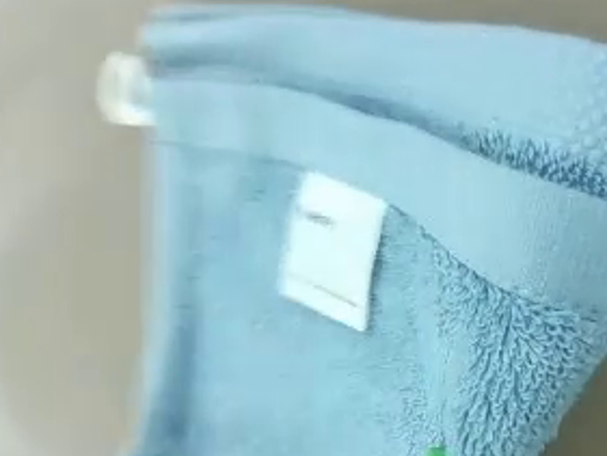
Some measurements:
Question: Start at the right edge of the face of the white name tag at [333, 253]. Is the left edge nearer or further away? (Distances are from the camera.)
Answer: further away

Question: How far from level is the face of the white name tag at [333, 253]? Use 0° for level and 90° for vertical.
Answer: 10 degrees

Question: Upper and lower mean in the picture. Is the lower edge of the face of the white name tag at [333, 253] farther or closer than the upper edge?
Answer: farther

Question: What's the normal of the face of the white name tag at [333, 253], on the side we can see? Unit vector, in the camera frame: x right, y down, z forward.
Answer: x=-0.71, y=0.18, z=-0.68

